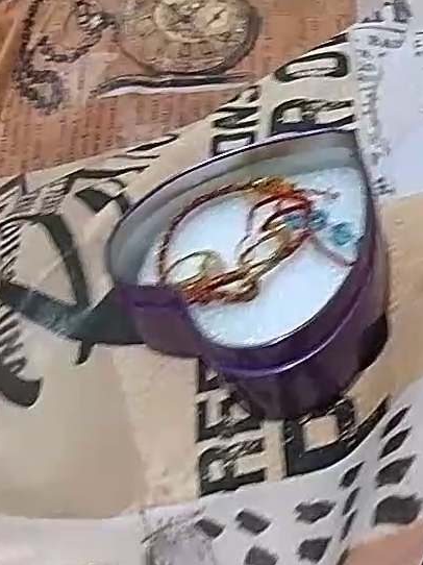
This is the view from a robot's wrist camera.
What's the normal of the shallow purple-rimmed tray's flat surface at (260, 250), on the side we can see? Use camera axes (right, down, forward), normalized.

x=-0.36, y=-0.67, z=-0.65

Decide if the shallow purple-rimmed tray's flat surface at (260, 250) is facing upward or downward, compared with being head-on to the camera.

upward

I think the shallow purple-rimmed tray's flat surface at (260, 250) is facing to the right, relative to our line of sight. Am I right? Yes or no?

no

